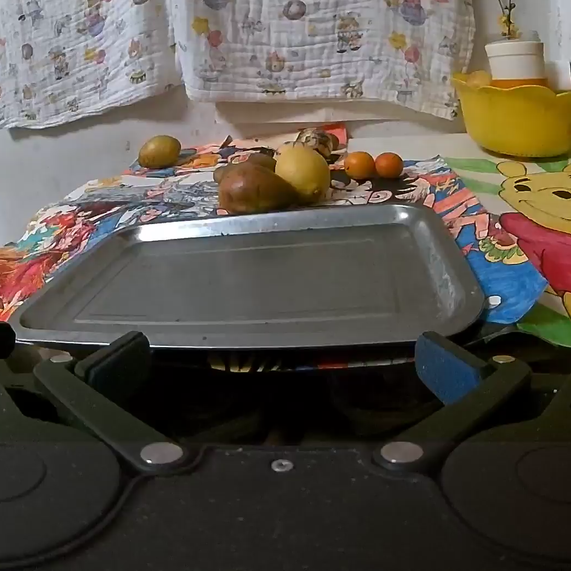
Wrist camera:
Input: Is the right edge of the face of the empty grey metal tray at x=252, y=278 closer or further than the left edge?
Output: closer
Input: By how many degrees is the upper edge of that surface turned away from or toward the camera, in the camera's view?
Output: 61° away
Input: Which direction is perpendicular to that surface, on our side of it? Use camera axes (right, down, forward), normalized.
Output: x=-0.13, y=-0.85, z=-0.51
